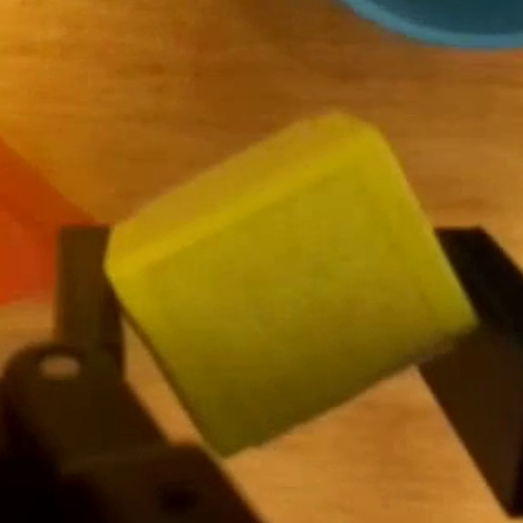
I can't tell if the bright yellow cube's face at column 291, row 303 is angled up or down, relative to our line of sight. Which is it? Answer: Down
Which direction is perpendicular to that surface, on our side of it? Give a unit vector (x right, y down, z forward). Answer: (0.14, 0.20, -0.97)
